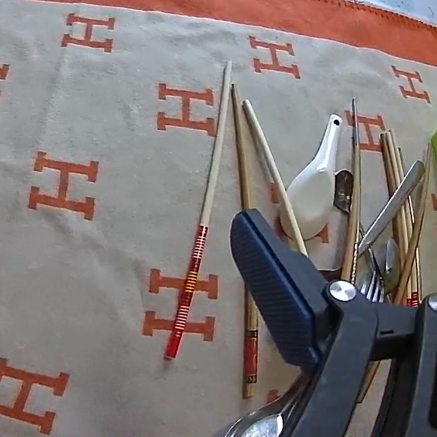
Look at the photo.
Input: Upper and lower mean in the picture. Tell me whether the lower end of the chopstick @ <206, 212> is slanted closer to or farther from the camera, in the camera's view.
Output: Closer to the camera.
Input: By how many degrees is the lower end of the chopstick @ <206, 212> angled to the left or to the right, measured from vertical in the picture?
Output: To the left by 11°.
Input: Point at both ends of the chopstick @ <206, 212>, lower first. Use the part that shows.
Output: <169, 359> and <229, 61>
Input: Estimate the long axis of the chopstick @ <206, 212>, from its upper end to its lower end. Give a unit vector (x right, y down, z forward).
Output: [-0.16, 0.93, -0.33]
